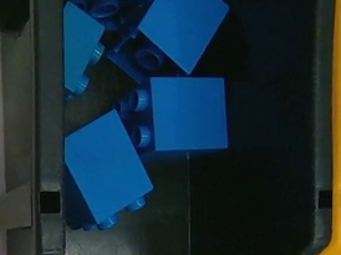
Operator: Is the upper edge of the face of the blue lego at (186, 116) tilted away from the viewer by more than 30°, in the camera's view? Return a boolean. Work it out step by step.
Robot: Normal (right, down, forward): [0.53, -0.21, -0.82]
Result: false
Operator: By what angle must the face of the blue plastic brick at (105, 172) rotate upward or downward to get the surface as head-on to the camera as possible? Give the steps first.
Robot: Normal (right, down, forward): [0.54, -0.18, -0.82]
Result: turn it 8° down
